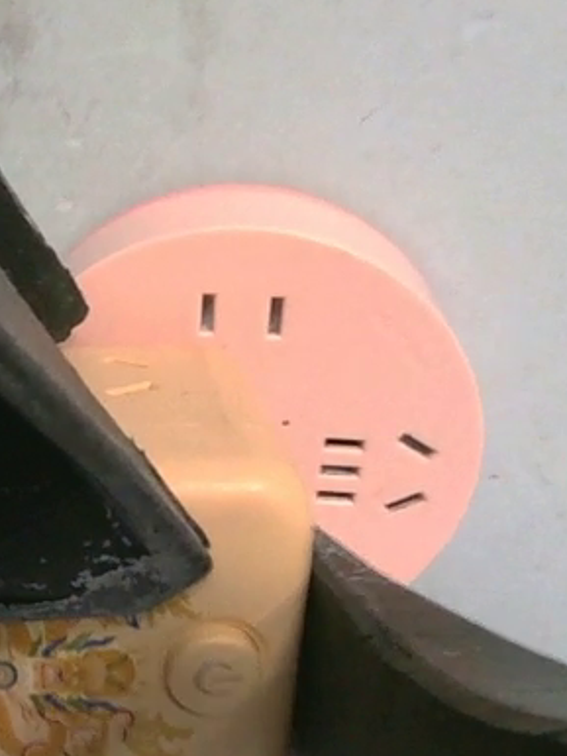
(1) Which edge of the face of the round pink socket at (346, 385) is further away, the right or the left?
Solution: the right edge
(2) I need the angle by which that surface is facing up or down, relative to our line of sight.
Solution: down by 26°
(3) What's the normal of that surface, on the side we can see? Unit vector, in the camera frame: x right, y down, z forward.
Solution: (0.15, 0.41, -0.90)
